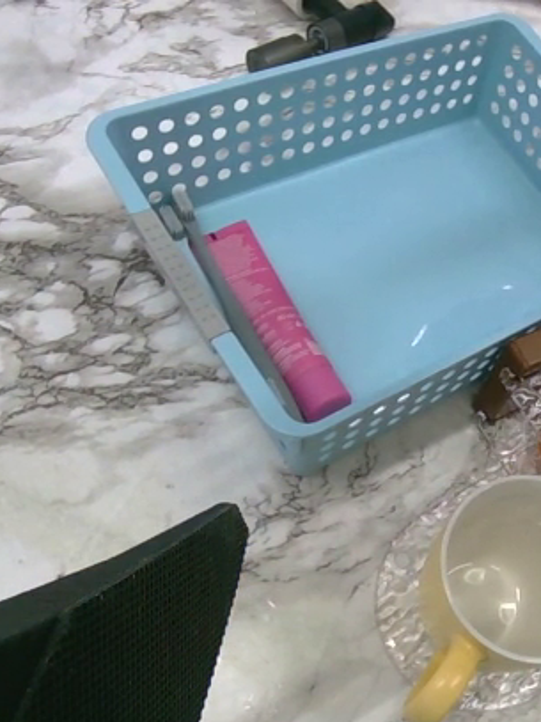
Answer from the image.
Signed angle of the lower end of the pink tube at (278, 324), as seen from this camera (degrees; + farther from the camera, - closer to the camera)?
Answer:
-37
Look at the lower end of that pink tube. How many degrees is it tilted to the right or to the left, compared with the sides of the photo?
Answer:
to the right by 32°
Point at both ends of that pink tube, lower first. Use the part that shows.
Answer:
(333, 413) and (219, 229)
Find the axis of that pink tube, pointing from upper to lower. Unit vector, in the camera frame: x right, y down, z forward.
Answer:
x=0.41, y=0.72, z=-0.57
